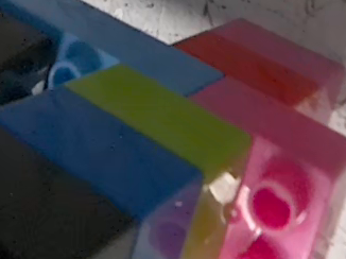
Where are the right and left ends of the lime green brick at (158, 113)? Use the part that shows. (245, 160) and (73, 68)
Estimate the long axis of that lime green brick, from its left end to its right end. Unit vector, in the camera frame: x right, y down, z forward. x=0.89, y=0.44, z=-0.12
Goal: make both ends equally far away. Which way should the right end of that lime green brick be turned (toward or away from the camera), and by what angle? turn it 8° away from the camera
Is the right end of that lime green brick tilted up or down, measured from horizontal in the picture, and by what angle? 28° down
